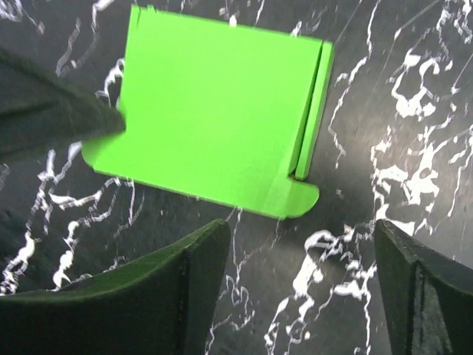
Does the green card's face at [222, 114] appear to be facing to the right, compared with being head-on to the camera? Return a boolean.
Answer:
False
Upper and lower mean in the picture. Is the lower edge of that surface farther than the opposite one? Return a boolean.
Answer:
False
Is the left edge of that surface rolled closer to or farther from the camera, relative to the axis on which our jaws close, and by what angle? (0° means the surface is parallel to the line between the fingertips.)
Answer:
Farther from the camera by 7 degrees.
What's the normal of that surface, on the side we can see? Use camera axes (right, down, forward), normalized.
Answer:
(-0.34, -0.11, -0.93)
